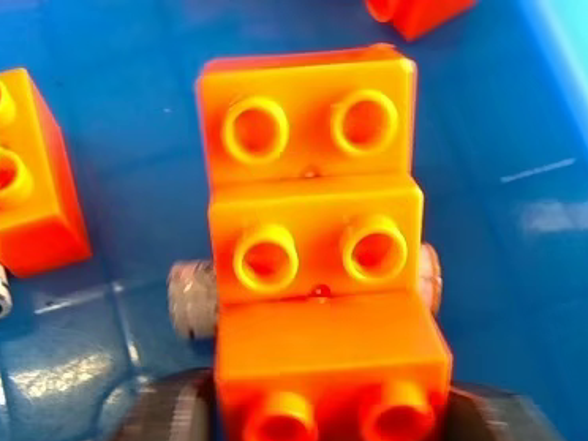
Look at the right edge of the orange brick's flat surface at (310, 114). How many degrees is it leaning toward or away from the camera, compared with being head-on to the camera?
away by 4°
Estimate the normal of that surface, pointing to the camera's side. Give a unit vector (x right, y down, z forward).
x=0.05, y=0.23, z=-0.97
